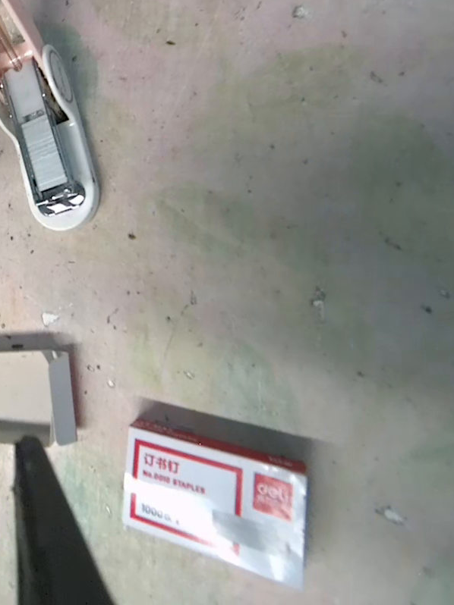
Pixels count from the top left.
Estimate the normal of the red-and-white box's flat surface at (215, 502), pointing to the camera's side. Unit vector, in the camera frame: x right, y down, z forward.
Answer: [-0.07, 0.08, -0.99]
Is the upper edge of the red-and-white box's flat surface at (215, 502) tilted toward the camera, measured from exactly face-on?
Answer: yes
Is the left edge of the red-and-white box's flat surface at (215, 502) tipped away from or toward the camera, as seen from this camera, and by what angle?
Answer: away by 7°
